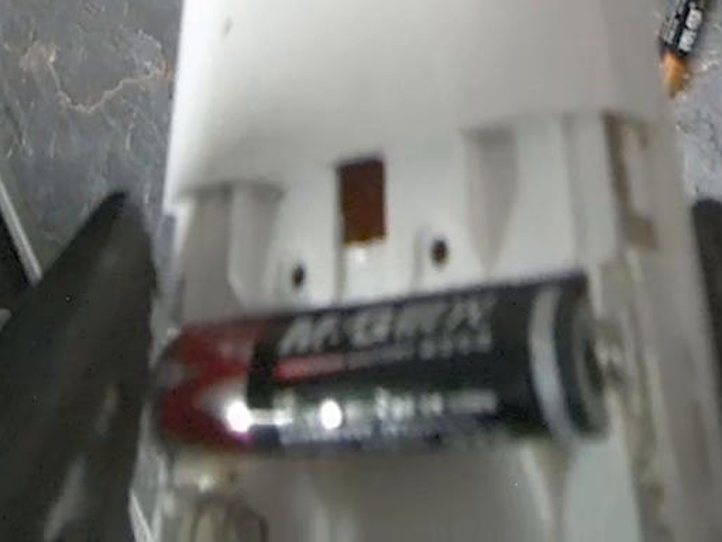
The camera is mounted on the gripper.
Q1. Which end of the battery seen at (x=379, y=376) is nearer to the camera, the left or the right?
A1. Right.

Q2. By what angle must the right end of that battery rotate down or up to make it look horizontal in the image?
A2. Turn it down by 6°.

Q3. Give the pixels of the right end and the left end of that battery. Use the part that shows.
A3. (x=597, y=353) and (x=154, y=399)

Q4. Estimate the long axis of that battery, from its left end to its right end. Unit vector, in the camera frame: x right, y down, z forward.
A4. x=0.83, y=-0.09, z=-0.54

